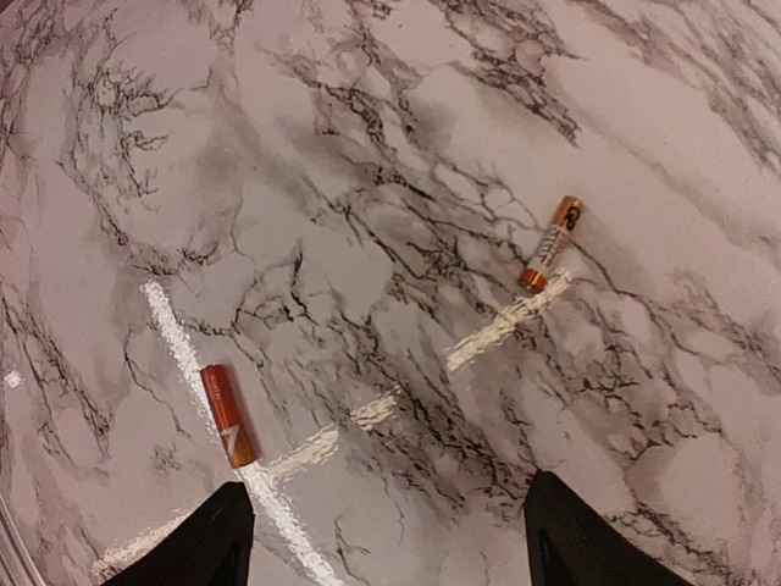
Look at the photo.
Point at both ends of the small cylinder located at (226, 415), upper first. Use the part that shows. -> (210, 365) and (245, 465)
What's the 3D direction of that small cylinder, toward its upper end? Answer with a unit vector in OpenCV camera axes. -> [-0.36, -0.92, 0.16]
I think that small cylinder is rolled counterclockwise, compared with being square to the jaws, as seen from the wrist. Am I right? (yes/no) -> yes
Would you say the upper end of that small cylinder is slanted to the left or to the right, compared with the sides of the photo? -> left
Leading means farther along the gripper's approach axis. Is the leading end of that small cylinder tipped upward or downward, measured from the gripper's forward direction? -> up
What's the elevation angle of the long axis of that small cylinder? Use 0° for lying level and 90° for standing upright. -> 2°
